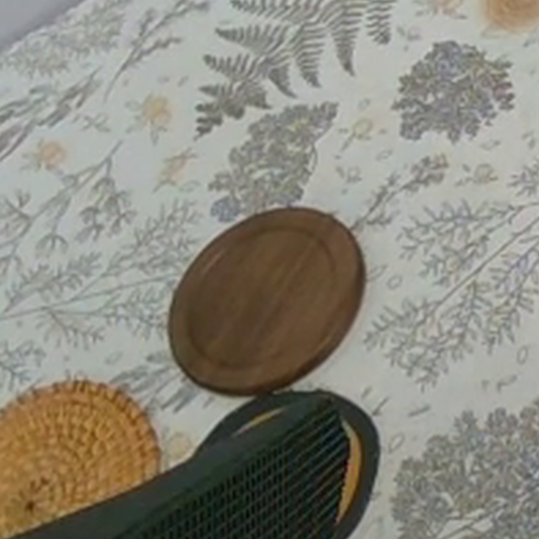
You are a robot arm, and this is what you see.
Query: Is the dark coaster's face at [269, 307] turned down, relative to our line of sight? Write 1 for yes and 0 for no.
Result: 0
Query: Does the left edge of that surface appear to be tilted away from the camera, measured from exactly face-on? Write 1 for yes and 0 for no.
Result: 1
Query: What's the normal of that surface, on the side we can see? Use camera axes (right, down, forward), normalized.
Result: (-0.48, -0.50, -0.72)
